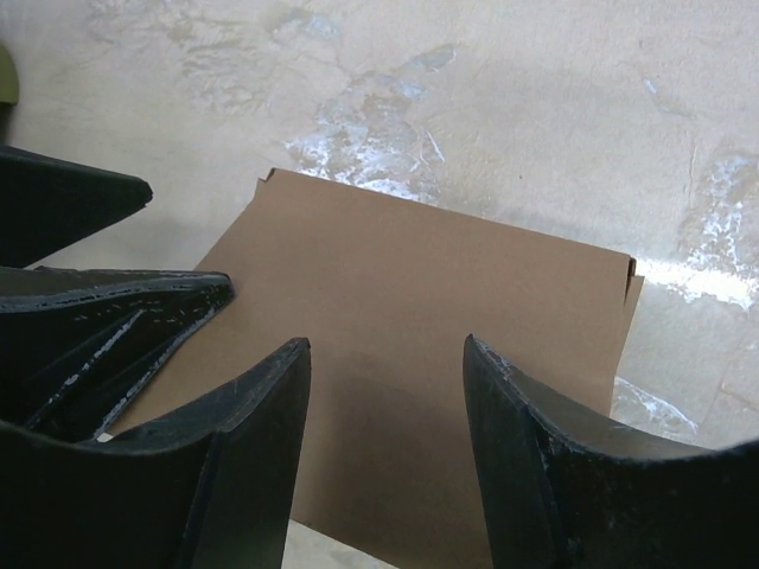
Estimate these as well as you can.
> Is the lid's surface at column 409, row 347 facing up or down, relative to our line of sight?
Up
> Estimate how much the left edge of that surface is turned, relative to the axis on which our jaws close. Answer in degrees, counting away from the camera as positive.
3
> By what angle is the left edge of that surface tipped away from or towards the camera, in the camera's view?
Away by 1 deg
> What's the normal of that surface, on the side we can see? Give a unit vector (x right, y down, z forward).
(-0.07, -0.55, -0.84)
